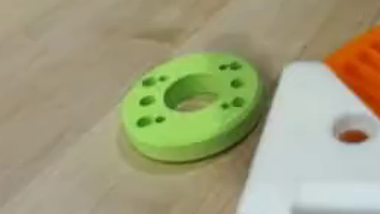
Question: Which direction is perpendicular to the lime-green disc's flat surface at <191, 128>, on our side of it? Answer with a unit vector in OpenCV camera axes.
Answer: x=-0.22, y=-0.70, z=-0.68

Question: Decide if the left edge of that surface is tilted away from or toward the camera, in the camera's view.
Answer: Away from the camera

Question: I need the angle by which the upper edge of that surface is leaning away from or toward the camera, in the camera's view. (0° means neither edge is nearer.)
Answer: 44 deg away from the camera

